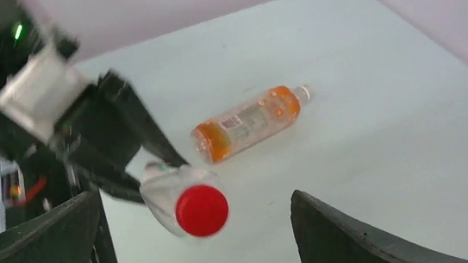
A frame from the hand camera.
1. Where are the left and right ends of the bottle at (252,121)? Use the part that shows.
(197,150) and (311,90)
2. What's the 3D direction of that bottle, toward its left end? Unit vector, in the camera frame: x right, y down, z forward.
x=-0.83, y=0.44, z=-0.35
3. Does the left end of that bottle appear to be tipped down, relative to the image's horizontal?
Yes.
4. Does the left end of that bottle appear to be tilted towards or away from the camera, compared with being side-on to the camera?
Towards the camera.
